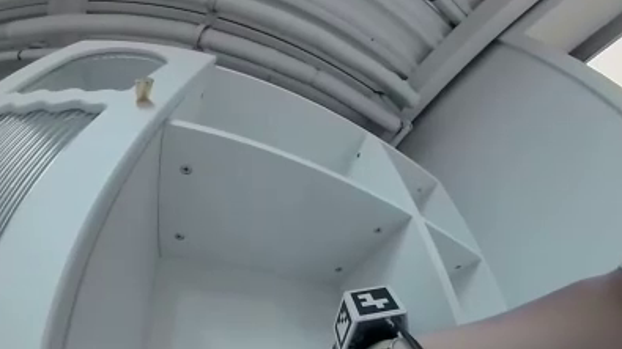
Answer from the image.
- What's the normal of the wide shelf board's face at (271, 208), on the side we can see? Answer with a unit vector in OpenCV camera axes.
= x=0.11, y=0.53, z=-0.84
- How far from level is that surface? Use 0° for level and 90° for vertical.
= 0 degrees.
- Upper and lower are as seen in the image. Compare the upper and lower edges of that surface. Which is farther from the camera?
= Lower.
